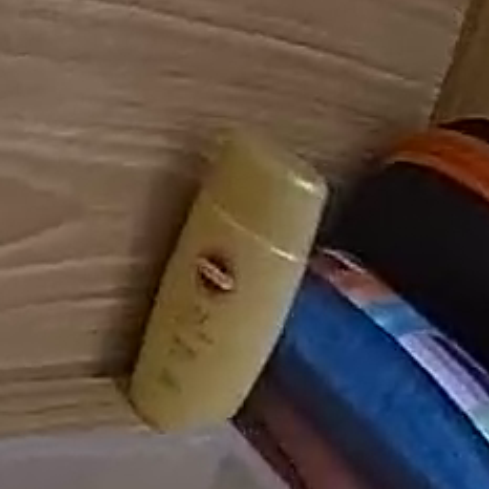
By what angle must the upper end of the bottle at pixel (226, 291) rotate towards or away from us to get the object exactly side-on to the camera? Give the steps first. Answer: Ends: upper (276, 145); lower (168, 434)
Axis, lower to upper (right, down, forward): (0.37, -0.88, -0.29)
Result: Turn it away from us by 19°.
